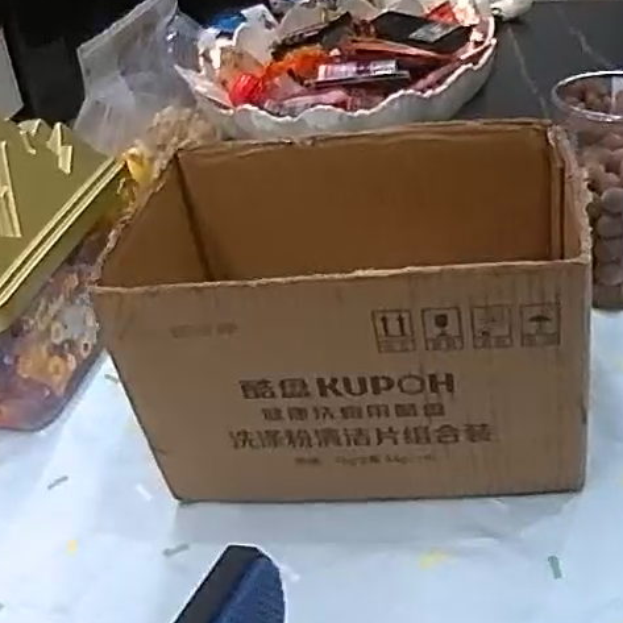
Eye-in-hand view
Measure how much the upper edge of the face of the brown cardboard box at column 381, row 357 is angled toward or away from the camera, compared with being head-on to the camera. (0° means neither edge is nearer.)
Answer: 42° toward.
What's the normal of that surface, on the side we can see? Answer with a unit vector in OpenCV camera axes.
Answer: [-0.16, 0.62, -0.77]
